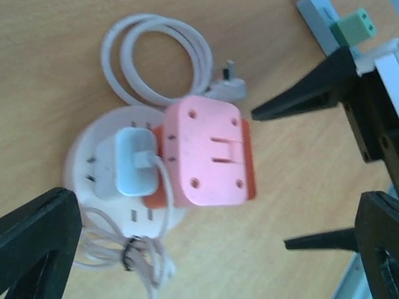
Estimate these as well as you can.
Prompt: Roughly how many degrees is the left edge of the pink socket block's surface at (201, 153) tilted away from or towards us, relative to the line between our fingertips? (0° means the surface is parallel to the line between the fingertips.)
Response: 43° towards us

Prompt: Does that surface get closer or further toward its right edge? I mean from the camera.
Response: further

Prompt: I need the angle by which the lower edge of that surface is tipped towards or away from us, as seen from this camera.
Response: 13° towards us

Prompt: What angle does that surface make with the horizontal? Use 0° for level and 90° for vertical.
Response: 8°

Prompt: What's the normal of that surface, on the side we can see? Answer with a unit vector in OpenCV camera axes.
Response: (0.64, -0.17, -0.75)

